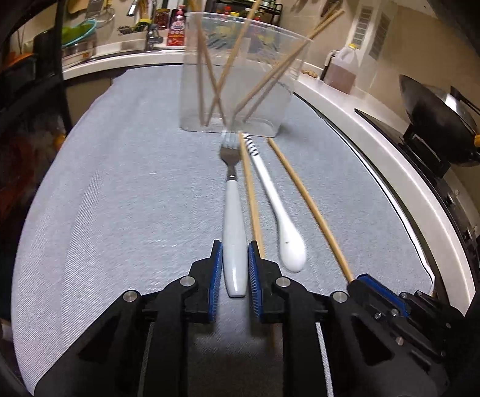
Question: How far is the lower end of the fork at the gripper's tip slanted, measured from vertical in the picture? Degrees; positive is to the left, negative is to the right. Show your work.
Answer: Ends: lower (237, 297); upper (229, 130)
Result: -3

